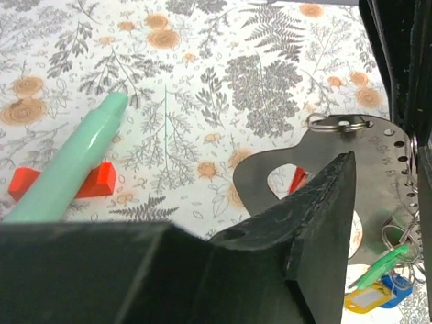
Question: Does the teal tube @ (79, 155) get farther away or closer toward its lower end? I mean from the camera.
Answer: closer

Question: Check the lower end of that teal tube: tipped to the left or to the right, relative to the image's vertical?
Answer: left

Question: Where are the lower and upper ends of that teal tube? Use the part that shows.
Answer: (26, 228) and (123, 93)

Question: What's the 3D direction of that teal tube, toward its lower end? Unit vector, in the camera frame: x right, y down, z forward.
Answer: x=-0.28, y=0.80, z=-0.52

